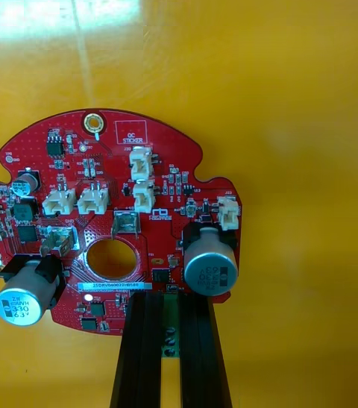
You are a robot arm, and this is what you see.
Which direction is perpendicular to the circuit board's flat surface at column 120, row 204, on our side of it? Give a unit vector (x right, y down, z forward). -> [0.02, 0.42, -0.91]
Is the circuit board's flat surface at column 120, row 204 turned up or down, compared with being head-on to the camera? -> Down
